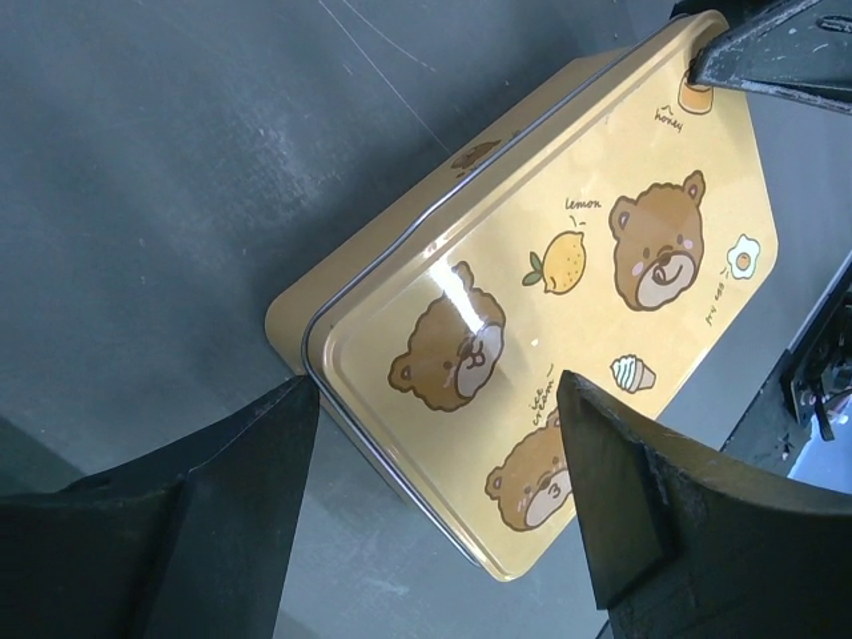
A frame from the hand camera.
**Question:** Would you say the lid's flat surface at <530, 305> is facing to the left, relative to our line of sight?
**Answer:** no

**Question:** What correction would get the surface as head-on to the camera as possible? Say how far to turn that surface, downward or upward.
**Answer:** turn it upward by 12°

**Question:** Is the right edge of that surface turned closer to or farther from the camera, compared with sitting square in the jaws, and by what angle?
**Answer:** farther from the camera by 32°

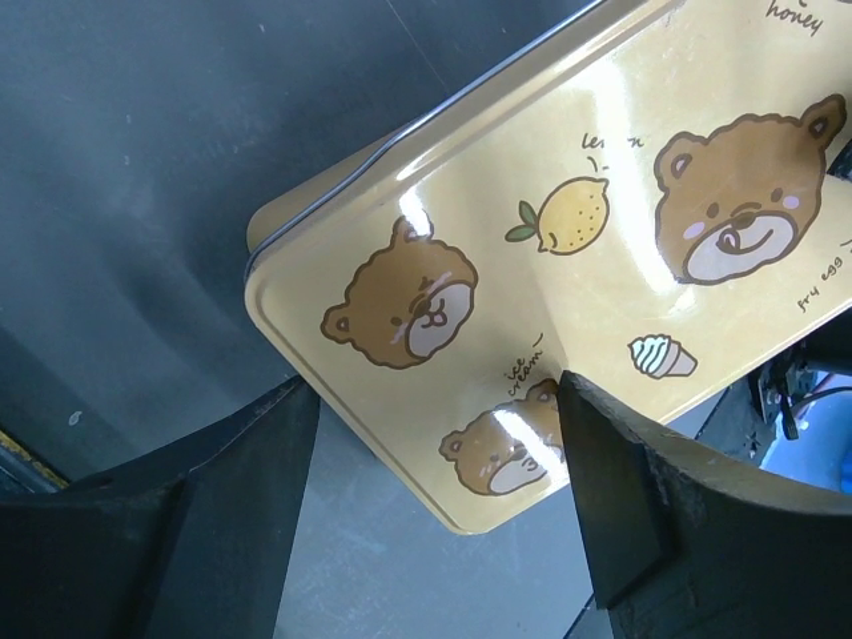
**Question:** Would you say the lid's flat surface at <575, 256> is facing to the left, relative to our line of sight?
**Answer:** no

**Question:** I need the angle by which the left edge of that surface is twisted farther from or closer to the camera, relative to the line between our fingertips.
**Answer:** closer to the camera by 12°

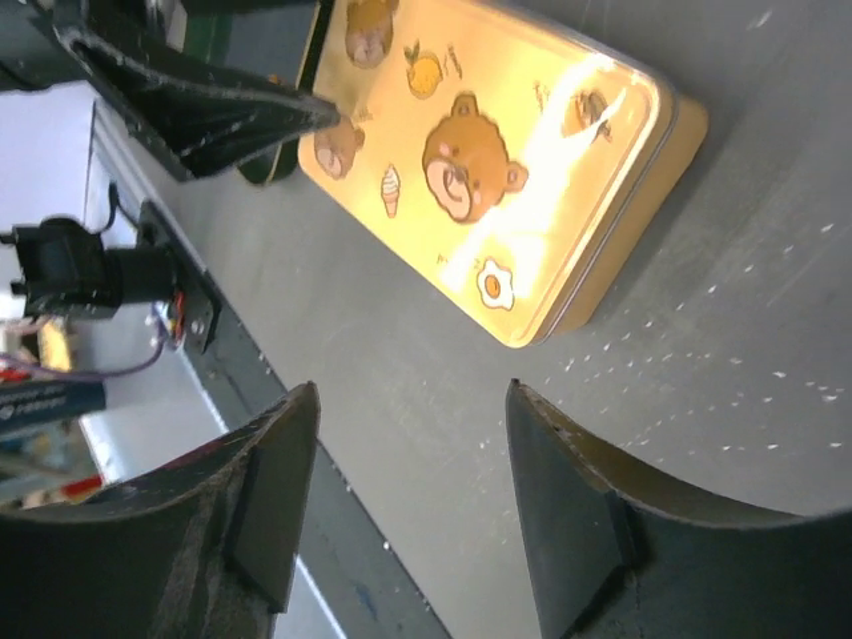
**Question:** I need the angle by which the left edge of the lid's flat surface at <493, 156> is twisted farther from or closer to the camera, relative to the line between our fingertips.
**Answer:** farther from the camera by 44°

